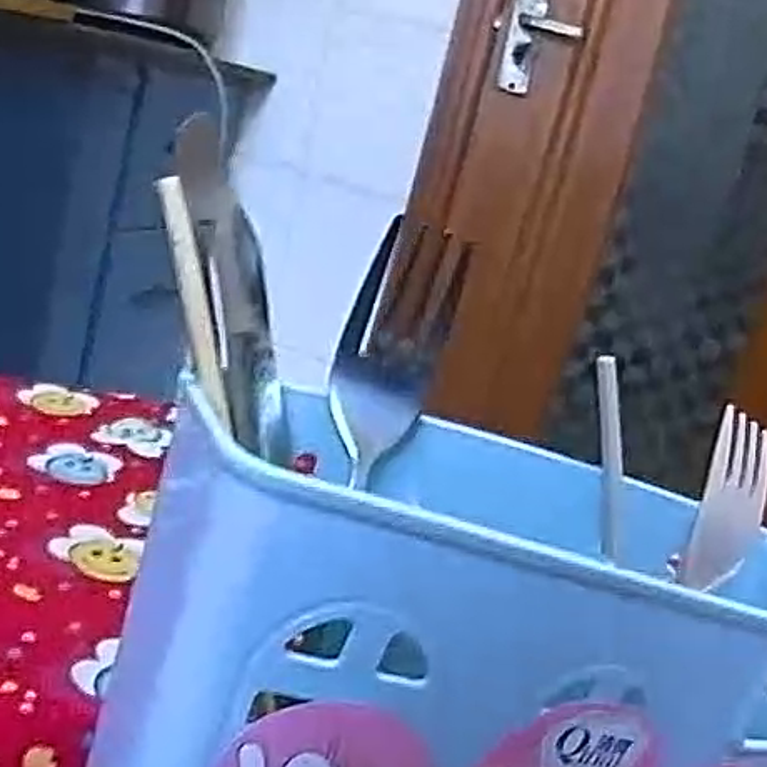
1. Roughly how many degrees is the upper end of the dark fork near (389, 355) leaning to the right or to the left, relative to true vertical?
left by 1 deg
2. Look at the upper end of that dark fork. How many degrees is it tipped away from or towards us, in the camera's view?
towards by 12 deg
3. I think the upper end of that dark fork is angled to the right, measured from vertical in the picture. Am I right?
yes
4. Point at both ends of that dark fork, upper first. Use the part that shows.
(427, 224) and (349, 486)
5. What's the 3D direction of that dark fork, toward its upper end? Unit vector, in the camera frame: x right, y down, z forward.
[0.30, -0.92, -0.23]
